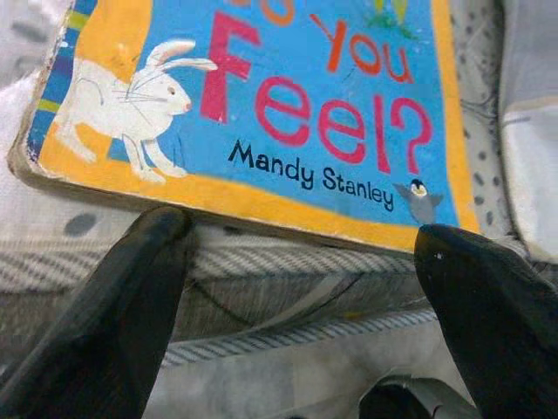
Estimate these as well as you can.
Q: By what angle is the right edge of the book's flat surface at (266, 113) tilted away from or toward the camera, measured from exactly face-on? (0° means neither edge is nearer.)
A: Away by 29 deg
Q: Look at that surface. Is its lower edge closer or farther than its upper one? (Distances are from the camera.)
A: Closer
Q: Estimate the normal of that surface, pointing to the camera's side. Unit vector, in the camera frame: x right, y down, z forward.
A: (0.45, -0.27, -0.85)
